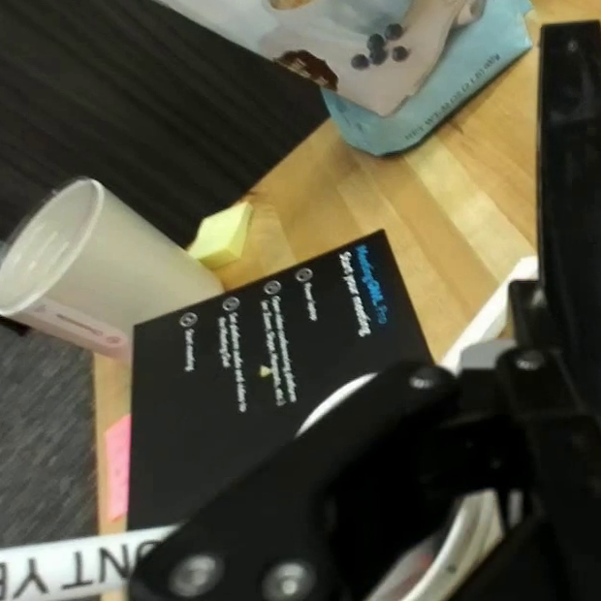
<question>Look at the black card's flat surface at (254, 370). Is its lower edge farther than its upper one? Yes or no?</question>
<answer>No.</answer>
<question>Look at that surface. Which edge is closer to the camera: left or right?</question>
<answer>Right.</answer>
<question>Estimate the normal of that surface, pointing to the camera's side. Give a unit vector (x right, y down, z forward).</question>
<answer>(-0.38, -0.62, -0.68)</answer>
